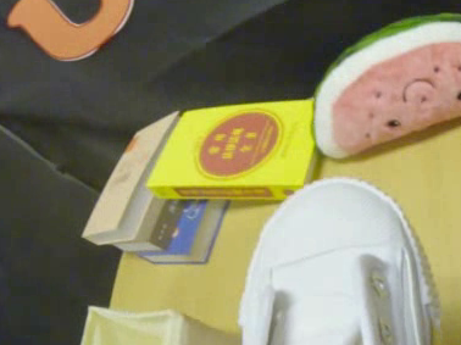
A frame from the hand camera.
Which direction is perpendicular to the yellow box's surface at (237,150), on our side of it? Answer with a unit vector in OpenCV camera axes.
(-0.42, -0.57, -0.71)
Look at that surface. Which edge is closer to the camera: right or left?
the right edge
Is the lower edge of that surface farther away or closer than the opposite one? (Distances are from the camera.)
closer
